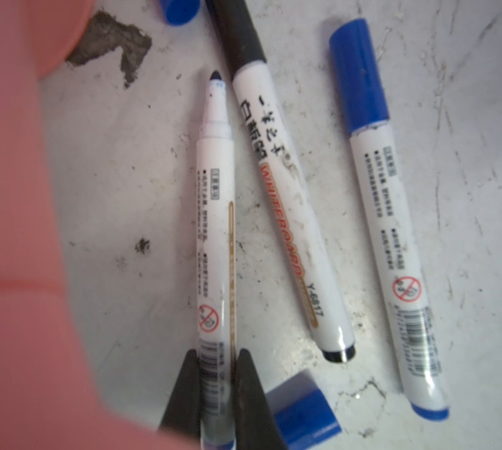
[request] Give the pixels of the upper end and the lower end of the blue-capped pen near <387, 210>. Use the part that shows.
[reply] <347, 22> and <431, 421>
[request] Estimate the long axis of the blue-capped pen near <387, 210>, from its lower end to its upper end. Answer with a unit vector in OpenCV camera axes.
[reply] [-0.23, -0.97, -0.07]
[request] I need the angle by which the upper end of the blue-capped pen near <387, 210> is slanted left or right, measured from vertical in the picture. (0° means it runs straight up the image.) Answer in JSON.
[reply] {"direction": "left", "degrees": 12}
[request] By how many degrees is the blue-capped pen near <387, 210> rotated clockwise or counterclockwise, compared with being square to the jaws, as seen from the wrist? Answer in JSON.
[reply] {"direction": "counterclockwise", "degrees": 15}
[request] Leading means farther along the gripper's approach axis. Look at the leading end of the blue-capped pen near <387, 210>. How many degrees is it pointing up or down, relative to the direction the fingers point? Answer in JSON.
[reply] {"direction": "up", "degrees": 65}
